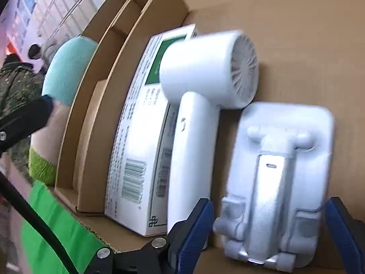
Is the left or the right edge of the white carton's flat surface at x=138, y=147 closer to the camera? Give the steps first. Normal (right, down, forward): [-0.56, -0.26, -0.78]
Result: Right
